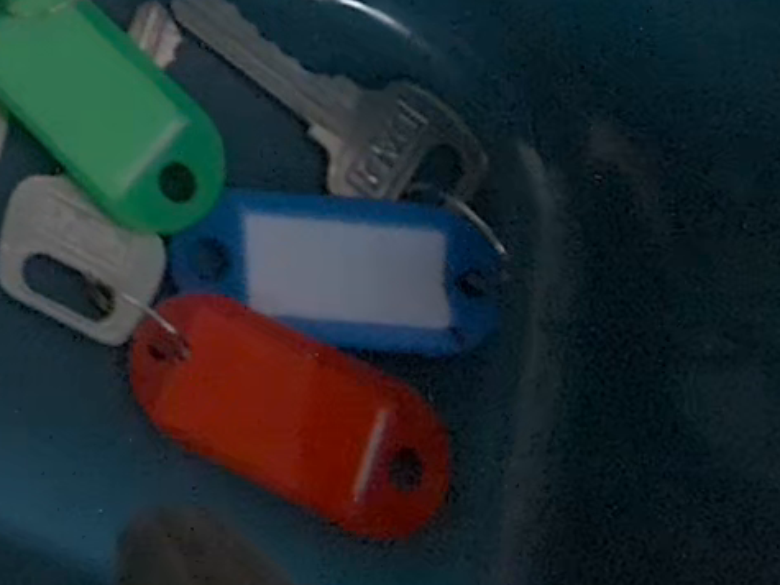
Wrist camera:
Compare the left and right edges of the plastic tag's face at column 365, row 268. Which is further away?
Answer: The right edge.
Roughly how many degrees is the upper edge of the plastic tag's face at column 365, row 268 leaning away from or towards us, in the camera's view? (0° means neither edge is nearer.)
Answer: Away from us by 3 degrees.
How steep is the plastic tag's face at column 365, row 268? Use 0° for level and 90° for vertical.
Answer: 2 degrees.
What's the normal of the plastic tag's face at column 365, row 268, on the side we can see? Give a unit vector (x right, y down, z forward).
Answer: x=0.45, y=-0.04, z=-0.89
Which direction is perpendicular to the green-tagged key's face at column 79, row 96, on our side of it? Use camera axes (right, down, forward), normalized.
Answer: x=0.44, y=0.02, z=-0.90
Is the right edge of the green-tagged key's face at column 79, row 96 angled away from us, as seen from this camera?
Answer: Yes.
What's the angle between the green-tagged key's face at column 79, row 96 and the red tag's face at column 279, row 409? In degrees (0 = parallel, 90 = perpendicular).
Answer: 2 degrees.
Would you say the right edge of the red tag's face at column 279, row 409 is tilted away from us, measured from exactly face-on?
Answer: Yes.
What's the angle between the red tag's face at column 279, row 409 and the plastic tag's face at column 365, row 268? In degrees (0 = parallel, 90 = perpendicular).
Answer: 5 degrees.
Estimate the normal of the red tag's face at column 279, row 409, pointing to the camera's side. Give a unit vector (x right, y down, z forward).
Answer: x=0.41, y=0.05, z=-0.91
